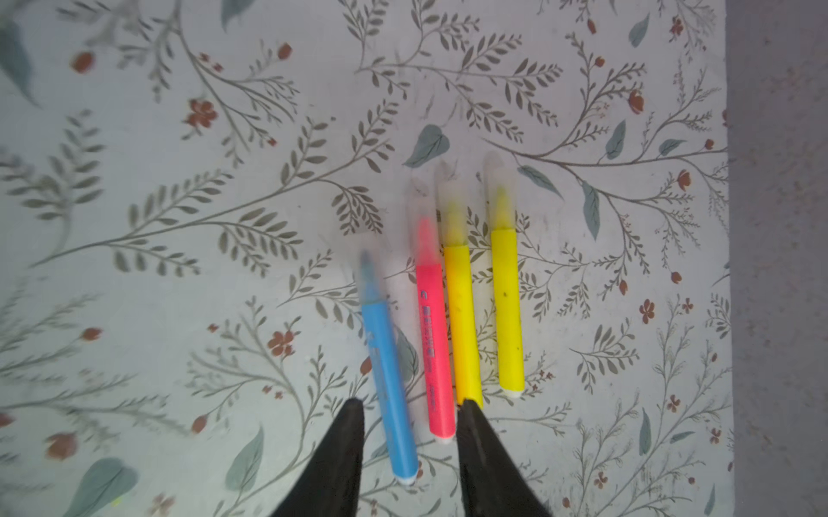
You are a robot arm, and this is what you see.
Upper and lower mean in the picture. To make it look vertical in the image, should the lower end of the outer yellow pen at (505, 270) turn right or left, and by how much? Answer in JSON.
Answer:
{"turn": "left", "degrees": 3}
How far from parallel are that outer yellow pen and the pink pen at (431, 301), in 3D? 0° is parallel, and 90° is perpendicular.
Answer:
4 deg
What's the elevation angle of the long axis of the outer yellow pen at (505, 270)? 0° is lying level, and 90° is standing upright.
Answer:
4 deg
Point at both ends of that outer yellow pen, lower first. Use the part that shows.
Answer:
(512, 396) and (498, 150)
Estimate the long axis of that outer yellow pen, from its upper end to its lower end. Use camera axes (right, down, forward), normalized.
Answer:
x=0.05, y=1.00, z=-0.01
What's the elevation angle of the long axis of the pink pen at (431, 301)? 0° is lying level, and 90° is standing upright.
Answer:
3 deg
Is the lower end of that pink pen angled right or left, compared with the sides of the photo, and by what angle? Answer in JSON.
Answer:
{"direction": "right", "degrees": 6}
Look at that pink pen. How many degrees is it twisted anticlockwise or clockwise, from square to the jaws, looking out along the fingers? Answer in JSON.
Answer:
{"direction": "anticlockwise", "degrees": 6}
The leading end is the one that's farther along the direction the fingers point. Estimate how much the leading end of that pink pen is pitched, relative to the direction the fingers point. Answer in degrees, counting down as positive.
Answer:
-63
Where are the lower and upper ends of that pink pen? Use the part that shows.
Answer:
(445, 442) and (419, 179)
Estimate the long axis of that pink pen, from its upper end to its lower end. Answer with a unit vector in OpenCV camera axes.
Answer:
x=0.10, y=0.99, z=0.03
